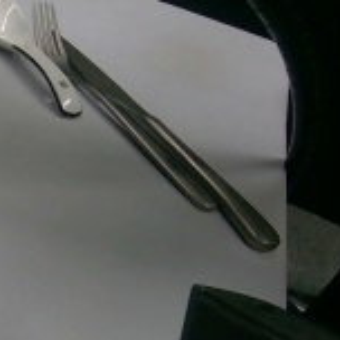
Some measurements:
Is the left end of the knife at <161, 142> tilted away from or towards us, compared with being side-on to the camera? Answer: away
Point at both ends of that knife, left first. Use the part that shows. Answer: <58, 47> and <274, 247>
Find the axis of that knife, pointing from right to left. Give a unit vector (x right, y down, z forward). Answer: x=-0.60, y=-0.65, z=0.46
